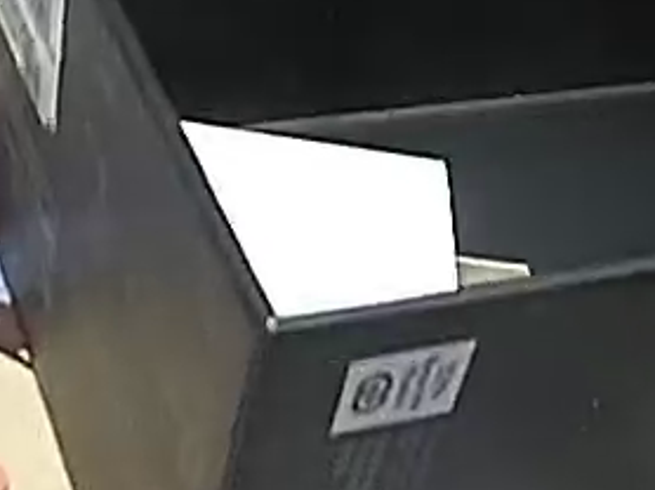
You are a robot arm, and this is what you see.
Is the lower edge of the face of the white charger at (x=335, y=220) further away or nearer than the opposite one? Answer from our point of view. nearer
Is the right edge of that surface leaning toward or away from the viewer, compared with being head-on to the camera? away
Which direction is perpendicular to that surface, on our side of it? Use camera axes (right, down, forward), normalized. (0.18, -0.74, -0.64)
